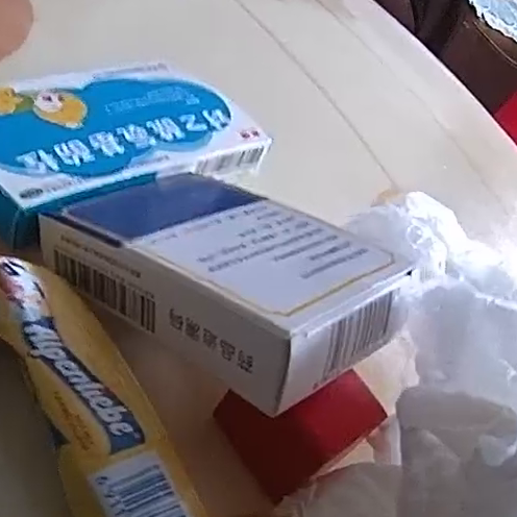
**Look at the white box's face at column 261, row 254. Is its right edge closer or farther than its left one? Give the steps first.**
Normal (right, down, forward): (0.12, -0.90, -0.42)
Result: Farther

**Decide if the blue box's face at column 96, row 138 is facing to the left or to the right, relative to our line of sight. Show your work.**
Normal (right, down, forward): (0.39, -0.67, -0.63)
Result: To the right

